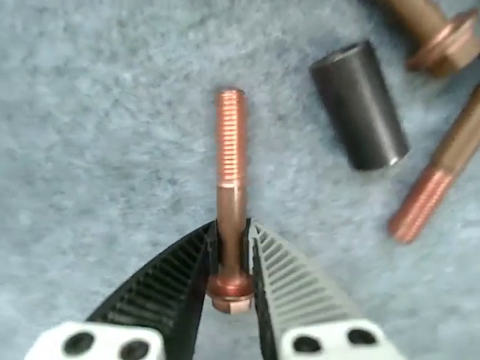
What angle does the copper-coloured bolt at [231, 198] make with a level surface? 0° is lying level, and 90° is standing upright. 2 degrees.
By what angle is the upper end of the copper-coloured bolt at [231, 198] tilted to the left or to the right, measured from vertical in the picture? 1 degree to the right.
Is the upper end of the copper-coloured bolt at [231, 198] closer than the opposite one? Yes.
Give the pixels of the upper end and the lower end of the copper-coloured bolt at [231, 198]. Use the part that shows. [233, 88] and [229, 313]
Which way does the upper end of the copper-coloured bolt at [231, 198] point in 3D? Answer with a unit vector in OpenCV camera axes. (0.02, -0.95, -0.30)
